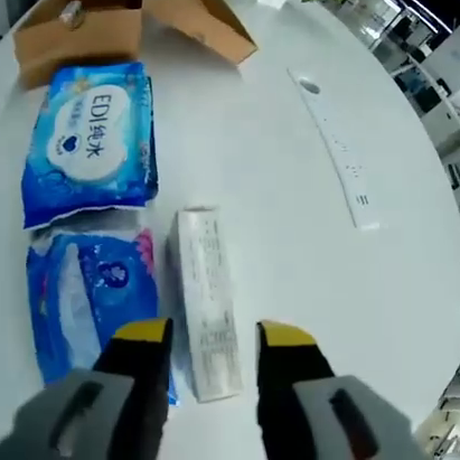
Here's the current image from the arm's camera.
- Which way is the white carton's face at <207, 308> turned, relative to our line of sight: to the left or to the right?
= To the right
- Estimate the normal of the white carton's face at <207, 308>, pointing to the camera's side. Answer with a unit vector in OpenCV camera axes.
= (0.36, -0.26, -0.90)
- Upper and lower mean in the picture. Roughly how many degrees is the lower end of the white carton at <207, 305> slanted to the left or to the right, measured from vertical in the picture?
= To the right by 9 deg
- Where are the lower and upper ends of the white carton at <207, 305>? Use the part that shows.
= <222, 399> and <193, 208>
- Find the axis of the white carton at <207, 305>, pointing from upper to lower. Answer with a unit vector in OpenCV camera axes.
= (0.16, 0.96, -0.22)
